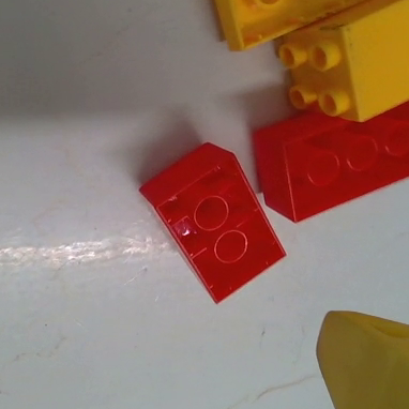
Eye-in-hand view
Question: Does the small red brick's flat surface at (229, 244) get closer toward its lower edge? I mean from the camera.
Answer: No.

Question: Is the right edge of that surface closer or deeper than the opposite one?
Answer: Deeper.

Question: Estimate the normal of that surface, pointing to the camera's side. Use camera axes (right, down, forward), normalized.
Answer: [0.41, 0.29, -0.86]

